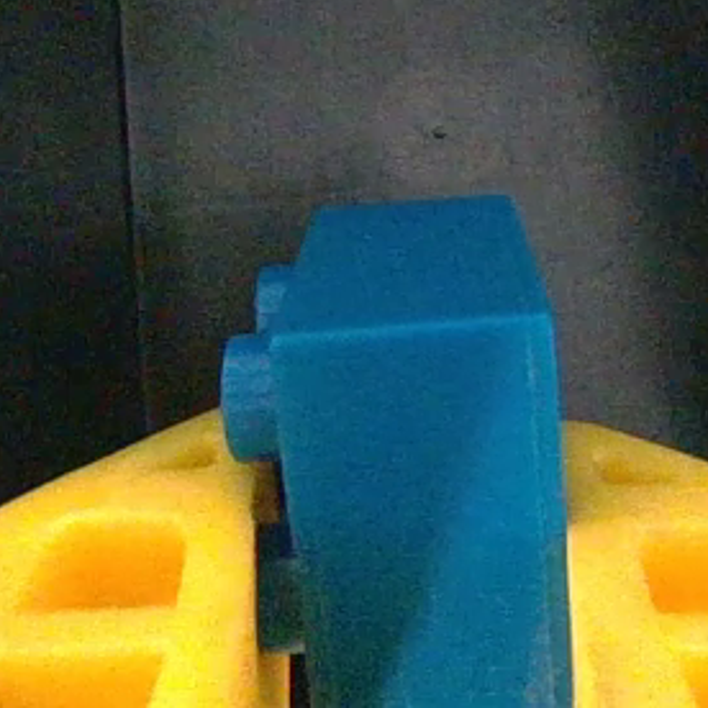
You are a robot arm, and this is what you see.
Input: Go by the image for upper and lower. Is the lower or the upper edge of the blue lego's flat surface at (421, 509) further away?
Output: the lower edge
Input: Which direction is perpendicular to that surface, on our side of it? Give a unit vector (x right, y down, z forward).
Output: (-0.05, 0.41, -0.91)
